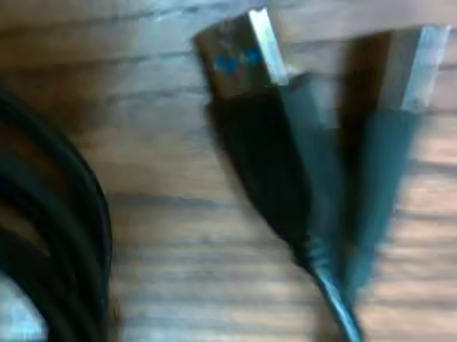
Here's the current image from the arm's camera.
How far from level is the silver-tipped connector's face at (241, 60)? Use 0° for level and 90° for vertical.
30°

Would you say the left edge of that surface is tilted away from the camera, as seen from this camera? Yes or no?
Yes

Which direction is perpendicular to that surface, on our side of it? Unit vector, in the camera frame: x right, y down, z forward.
x=-0.16, y=0.23, z=-0.96

